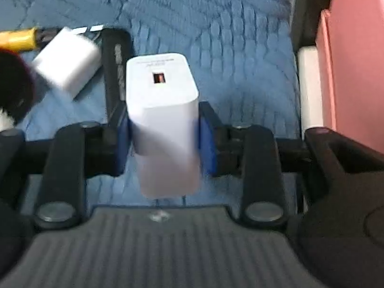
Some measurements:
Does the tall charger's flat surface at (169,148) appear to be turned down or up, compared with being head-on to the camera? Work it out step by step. Normal (right, down, forward): (0.15, 0.61, -0.78)
Result: down
